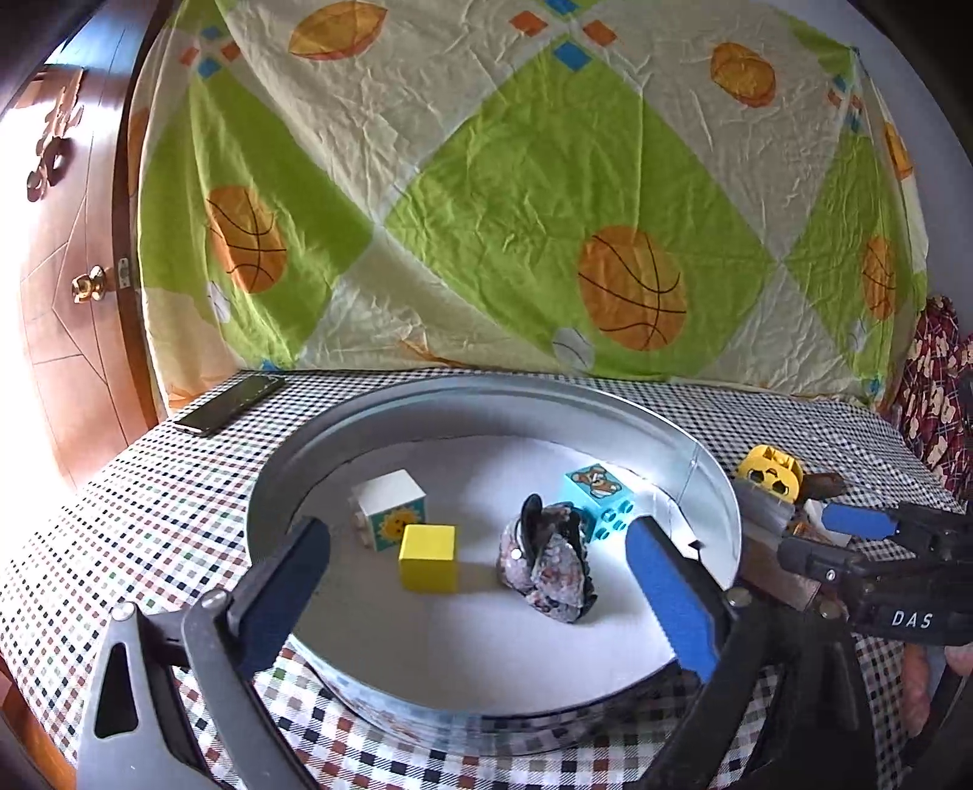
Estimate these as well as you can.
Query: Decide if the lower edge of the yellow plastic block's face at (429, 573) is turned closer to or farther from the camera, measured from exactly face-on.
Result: farther from the camera
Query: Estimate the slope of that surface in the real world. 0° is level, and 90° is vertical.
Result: 89°
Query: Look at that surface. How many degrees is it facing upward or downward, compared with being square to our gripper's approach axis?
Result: 10° downward
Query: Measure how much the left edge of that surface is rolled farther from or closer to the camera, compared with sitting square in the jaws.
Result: 1° farther from the camera
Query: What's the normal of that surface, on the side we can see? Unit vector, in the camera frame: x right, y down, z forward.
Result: (0.02, 0.38, -0.92)
